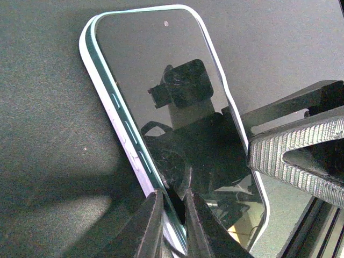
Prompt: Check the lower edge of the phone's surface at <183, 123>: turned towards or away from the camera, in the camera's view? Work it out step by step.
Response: Normal (right, down, forward): (0.61, -0.15, -0.78)
Result: Towards the camera

